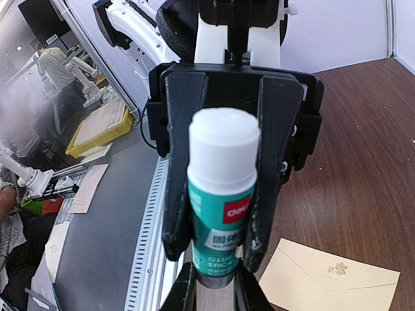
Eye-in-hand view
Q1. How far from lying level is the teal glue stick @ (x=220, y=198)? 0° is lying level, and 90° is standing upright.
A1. 60 deg

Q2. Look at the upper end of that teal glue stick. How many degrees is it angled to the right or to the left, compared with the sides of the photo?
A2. right by 4 deg

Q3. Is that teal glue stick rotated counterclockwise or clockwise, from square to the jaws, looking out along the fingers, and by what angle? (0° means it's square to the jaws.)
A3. CW by 3 deg

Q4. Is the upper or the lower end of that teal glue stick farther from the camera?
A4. lower

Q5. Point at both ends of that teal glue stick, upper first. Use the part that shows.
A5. (x=226, y=108) and (x=212, y=288)

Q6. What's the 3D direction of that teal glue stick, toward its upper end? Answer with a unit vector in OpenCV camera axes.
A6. (0.02, -0.87, -0.49)

